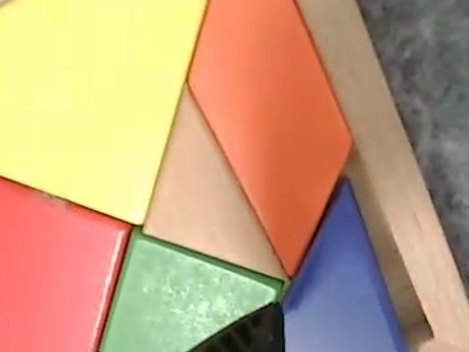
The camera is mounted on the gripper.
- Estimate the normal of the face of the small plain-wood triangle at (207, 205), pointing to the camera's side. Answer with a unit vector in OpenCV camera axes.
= (-0.19, 0.33, -0.92)
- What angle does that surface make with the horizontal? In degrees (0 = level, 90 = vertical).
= 1 degree.
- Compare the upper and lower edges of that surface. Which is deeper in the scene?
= The lower edge.
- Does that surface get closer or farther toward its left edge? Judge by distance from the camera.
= Farther.
